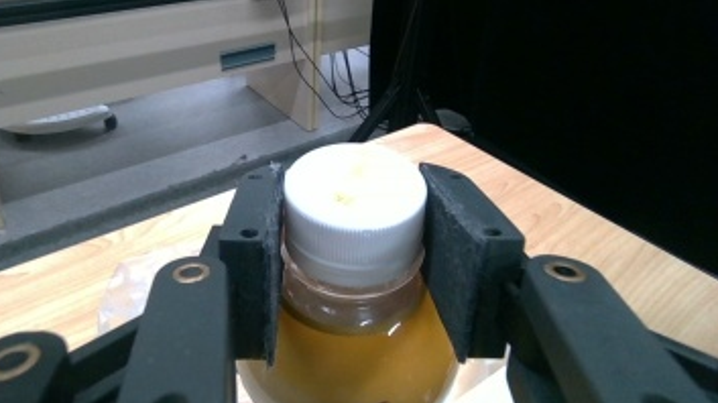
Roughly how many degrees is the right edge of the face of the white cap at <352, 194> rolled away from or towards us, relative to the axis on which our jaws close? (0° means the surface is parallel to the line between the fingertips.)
Away from us by 2°
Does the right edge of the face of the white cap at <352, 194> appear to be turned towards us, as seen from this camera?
No
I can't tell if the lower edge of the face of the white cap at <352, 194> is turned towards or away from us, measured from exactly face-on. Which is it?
Towards us
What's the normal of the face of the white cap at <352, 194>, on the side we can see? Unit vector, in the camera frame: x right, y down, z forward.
(0.10, -0.76, -0.64)
